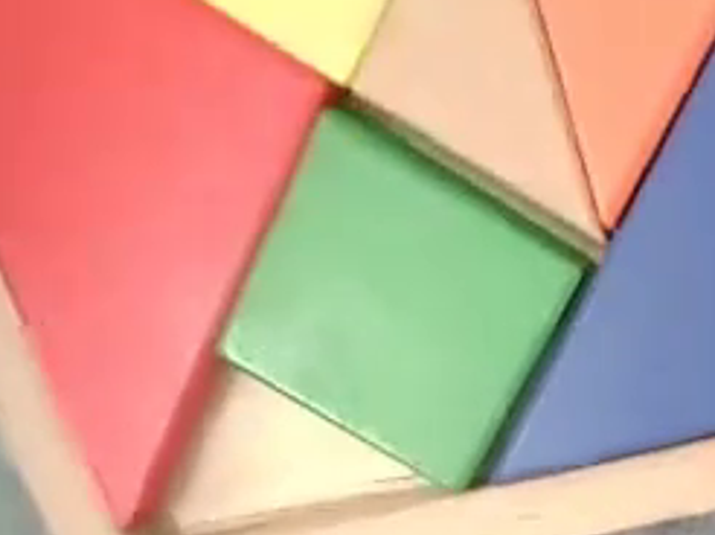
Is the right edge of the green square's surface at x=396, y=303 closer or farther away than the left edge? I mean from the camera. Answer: closer
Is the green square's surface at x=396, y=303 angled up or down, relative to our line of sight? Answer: down
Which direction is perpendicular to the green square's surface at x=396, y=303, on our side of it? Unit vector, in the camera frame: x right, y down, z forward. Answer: x=-0.35, y=0.13, z=-0.93
